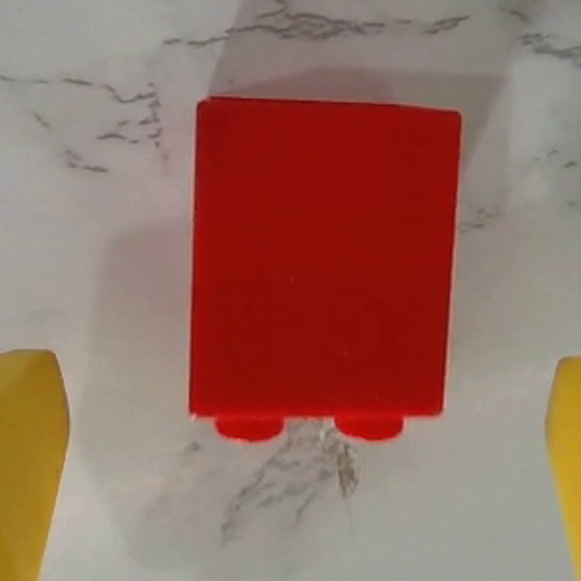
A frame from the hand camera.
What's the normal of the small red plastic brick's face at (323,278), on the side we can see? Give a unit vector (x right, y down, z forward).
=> (0.10, 0.26, -0.96)
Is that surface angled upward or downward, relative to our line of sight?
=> downward
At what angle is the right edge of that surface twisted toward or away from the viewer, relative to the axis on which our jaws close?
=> away from the viewer by 7°
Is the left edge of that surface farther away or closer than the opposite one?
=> closer
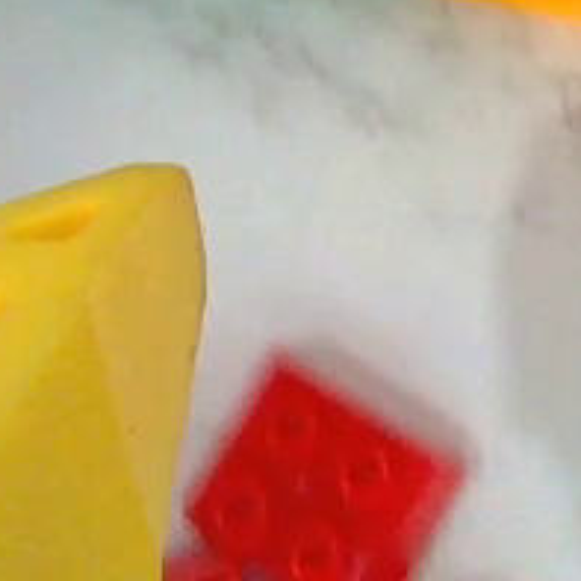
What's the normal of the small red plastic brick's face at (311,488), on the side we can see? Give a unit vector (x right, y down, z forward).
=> (0.12, 0.11, -0.99)
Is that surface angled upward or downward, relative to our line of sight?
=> downward
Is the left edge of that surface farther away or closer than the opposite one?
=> closer
